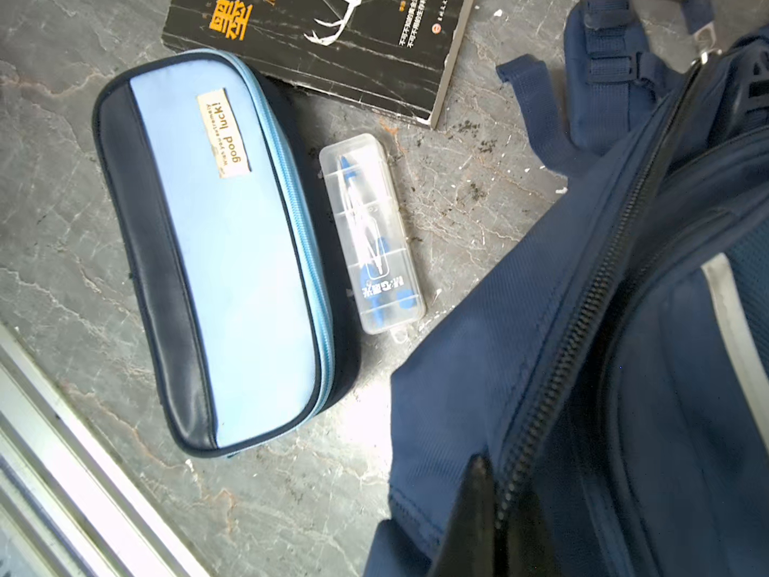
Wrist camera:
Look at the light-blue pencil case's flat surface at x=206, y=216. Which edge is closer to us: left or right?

The right edge

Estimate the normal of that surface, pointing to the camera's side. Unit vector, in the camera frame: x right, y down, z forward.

x=-0.28, y=0.02, z=-0.96

